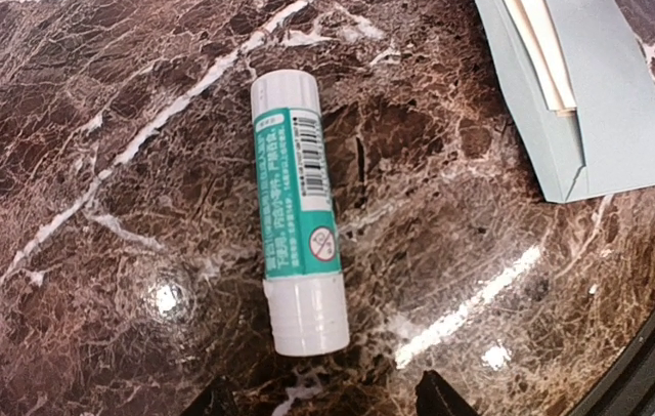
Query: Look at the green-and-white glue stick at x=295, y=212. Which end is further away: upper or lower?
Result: upper
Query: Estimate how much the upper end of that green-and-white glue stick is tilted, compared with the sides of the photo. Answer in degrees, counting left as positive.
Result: 6
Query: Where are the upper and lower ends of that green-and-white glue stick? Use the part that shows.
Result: x=281, y=70 and x=312, y=355
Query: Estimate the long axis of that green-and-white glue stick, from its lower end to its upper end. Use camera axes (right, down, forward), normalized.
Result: [-0.12, -0.98, 0.15]
